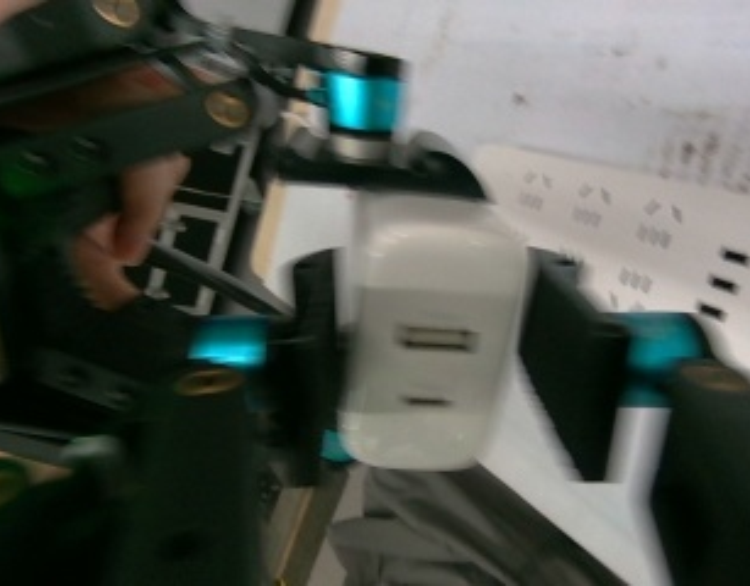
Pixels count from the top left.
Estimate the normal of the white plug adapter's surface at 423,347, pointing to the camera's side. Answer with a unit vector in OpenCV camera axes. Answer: (0.09, 0.34, -0.93)
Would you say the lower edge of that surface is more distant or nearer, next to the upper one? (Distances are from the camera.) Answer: more distant
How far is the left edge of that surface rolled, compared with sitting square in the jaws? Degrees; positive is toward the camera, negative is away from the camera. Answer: 5
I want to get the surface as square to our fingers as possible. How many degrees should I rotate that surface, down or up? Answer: turn it 2 deg up
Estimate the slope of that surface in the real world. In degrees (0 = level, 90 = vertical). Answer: 60 deg
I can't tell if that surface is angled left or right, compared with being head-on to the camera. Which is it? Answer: right
